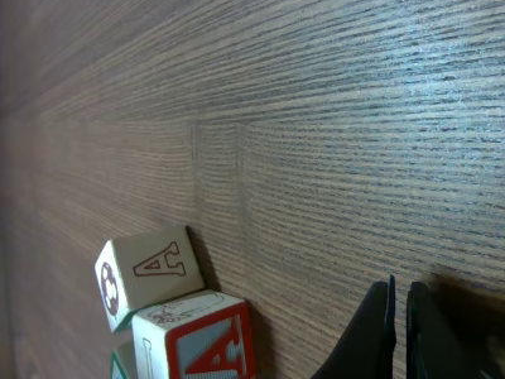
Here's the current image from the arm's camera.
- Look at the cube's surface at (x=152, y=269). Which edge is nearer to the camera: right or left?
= The left edge
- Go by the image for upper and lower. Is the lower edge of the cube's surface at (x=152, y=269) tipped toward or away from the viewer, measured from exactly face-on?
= Toward the viewer
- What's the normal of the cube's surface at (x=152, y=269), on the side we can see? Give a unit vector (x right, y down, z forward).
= [0.40, -0.50, -0.77]
